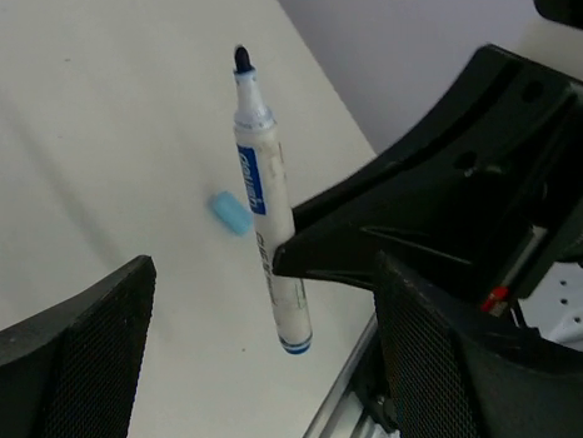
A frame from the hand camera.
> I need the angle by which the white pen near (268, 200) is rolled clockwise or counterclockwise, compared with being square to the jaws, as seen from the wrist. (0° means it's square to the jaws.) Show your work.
Ends: upper (242, 46); lower (295, 354)
Axis, lower to upper (right, down, forward): (-0.12, -0.81, -0.57)
Fingers: (-0.04, -0.79, 0.61)
Result: CCW by 9 deg
